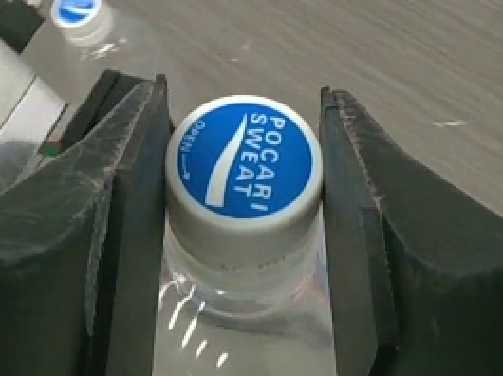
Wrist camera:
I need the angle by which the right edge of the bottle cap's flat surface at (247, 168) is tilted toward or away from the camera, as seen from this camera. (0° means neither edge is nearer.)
7 degrees away from the camera
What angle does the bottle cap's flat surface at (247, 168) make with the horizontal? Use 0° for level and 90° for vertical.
19 degrees
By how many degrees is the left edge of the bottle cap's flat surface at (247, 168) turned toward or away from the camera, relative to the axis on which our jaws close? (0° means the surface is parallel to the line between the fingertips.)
7 degrees toward the camera
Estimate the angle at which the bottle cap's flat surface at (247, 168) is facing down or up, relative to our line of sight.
29 degrees up
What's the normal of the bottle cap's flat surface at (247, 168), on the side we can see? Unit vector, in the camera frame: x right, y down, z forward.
x=0.12, y=-0.47, z=-0.88
